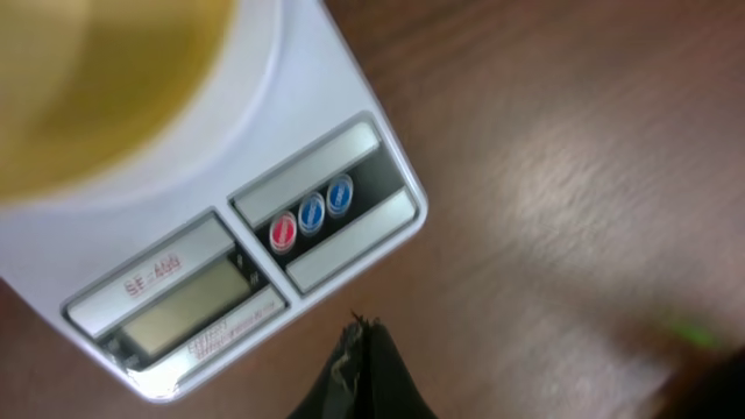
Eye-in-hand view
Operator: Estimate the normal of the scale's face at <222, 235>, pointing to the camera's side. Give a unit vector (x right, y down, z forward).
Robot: (0.32, 0.25, -0.91)
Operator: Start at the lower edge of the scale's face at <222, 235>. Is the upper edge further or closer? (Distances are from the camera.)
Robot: closer
